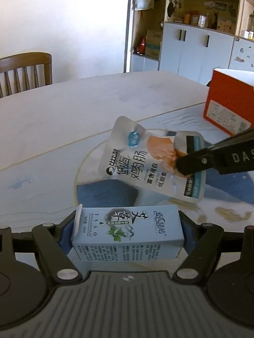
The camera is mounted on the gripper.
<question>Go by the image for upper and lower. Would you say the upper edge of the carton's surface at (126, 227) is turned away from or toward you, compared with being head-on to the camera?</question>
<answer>Away.</answer>
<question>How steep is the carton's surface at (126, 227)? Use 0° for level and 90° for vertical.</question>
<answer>5°.</answer>
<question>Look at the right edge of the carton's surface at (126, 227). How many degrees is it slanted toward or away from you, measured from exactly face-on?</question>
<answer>Toward by 1°.</answer>
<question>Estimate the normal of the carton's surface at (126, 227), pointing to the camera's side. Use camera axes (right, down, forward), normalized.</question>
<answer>(-0.01, -0.74, -0.68)</answer>
